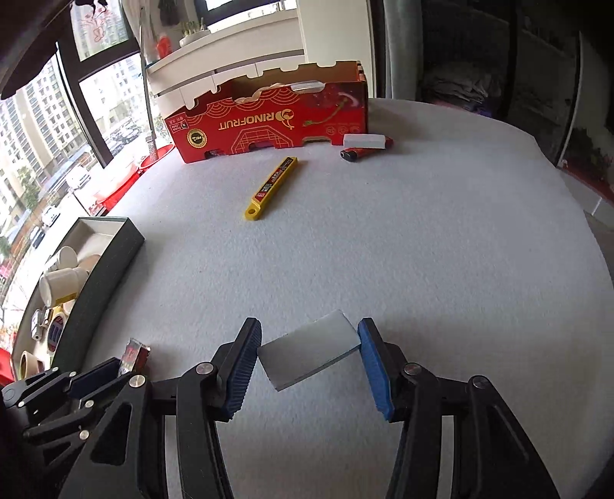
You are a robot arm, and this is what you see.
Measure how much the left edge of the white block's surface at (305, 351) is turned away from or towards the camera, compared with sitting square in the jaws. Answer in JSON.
{"direction": "none", "degrees": 0}

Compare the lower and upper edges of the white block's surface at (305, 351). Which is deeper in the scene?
the upper edge

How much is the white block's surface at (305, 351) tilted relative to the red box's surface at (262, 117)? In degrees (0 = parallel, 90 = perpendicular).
79°

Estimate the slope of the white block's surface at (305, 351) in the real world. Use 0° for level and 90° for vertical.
11°

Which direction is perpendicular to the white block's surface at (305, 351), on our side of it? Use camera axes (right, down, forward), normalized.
(-0.01, -0.73, -0.68)

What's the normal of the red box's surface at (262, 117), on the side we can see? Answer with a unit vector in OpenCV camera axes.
(-0.15, 0.80, -0.58)

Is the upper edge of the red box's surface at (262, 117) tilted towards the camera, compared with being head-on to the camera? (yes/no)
yes

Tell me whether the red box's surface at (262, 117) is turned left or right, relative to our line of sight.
left

